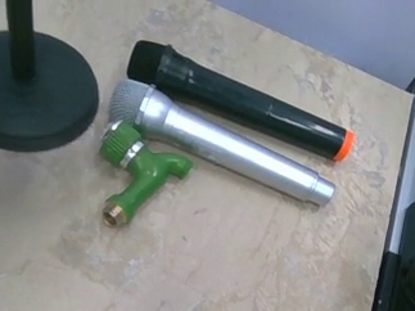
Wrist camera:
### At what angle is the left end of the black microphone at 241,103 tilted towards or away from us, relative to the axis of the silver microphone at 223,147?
3 degrees towards us

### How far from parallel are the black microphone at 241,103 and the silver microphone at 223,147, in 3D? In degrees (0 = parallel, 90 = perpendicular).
3 degrees

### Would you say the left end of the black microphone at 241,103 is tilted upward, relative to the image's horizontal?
yes

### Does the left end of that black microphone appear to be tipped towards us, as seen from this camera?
yes

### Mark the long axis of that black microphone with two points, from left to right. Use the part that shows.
131,55 and 348,152

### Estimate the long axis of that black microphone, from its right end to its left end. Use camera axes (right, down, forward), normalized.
x=-0.92, y=-0.37, z=-0.14

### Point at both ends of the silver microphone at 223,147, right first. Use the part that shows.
331,197 and 112,95

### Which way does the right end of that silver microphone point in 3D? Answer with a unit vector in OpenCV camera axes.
x=0.91, y=0.41, z=0.09

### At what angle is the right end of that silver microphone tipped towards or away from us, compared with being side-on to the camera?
6 degrees away from us

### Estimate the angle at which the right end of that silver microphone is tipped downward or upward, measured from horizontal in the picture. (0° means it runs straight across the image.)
25 degrees downward

